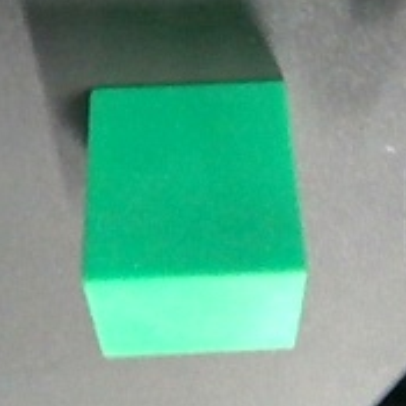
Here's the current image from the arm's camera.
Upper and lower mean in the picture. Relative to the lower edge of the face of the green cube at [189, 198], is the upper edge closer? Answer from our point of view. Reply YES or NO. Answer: NO
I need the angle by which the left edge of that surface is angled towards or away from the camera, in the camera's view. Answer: away from the camera by 2°
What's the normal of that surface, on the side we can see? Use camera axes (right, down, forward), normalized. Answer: x=-0.02, y=-0.44, z=-0.90
